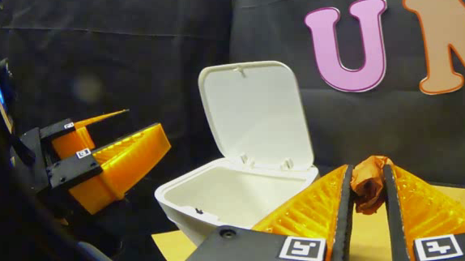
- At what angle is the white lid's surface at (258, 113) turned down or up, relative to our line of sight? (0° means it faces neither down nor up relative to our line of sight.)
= 19° down
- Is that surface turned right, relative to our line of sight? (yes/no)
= No
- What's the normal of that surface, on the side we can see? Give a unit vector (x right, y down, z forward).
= [-0.61, 0.33, -0.72]
